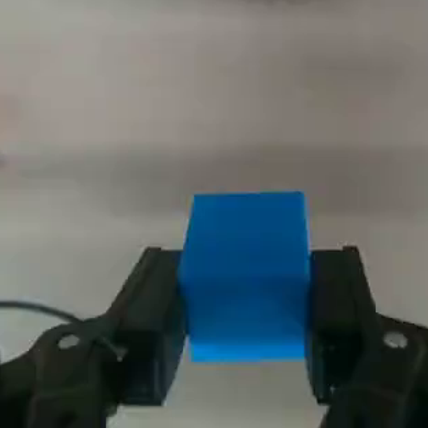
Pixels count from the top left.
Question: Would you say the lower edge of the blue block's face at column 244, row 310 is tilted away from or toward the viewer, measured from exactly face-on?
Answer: away

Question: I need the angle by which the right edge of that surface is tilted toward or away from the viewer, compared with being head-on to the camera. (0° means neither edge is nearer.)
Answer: toward by 6°

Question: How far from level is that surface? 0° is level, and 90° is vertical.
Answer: 4°

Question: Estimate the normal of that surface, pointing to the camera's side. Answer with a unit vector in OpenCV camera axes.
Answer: (-0.13, 0.51, -0.85)

